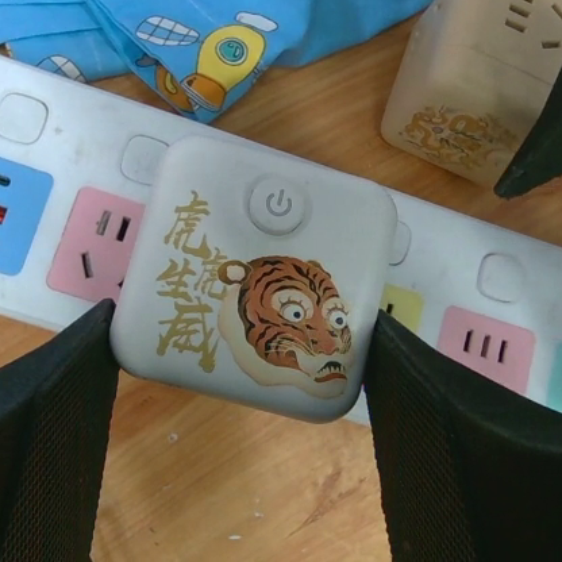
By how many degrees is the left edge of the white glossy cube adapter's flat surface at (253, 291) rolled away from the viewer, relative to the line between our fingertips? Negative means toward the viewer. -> -2
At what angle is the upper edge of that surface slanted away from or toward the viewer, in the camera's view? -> 5 degrees away
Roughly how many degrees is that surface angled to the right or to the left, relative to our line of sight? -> 2 degrees right
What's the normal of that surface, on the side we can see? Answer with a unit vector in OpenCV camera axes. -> (0.08, -0.11, -0.99)
